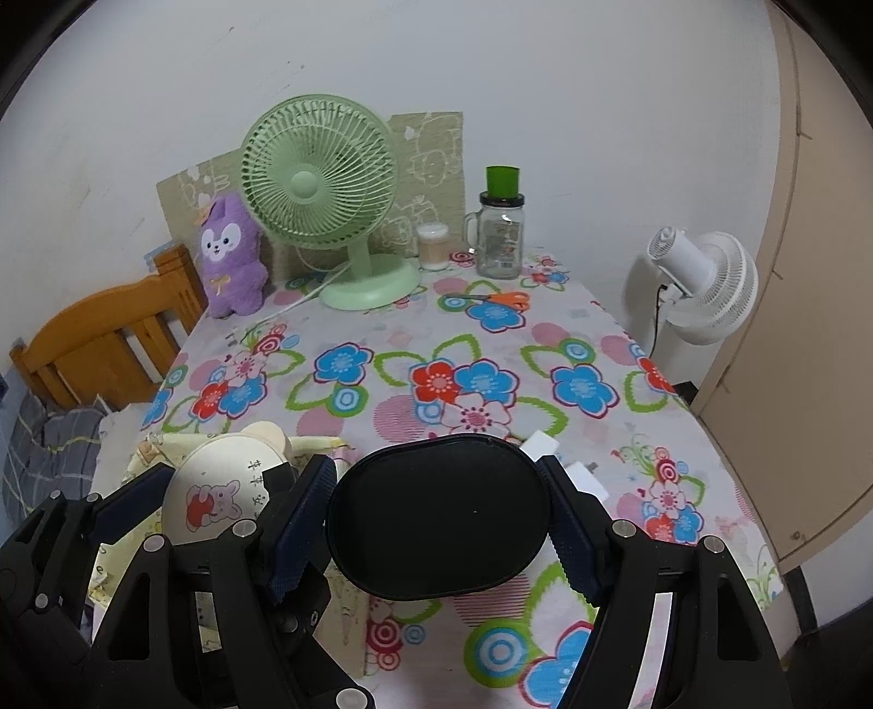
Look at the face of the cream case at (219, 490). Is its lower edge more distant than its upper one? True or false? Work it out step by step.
Normal (right, down, forward): (-0.03, -0.68, -0.73)
Result: False.
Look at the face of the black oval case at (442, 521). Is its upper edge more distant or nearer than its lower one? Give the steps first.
Normal (right, down, forward): (-0.11, -0.65, -0.75)
Result: More distant.
